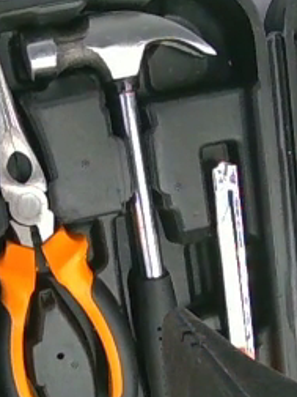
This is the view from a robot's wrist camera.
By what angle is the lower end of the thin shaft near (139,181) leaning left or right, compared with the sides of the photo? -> 8° right
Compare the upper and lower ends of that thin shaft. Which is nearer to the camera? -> upper
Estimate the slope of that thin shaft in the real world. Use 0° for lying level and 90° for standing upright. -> 3°
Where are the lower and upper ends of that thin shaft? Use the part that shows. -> (153,278) and (125,81)
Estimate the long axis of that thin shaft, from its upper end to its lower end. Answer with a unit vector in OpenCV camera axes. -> (0.14, 0.96, 0.24)
